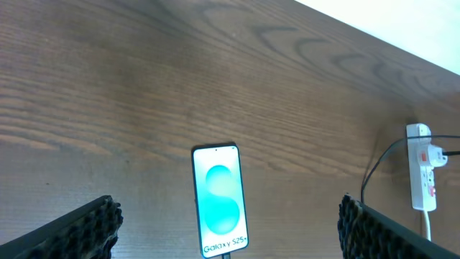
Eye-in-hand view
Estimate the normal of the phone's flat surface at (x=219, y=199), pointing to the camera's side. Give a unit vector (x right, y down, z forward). (0.38, -0.13, -0.92)
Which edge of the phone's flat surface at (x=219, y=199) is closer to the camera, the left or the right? left
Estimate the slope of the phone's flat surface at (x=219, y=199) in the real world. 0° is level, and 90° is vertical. 2°
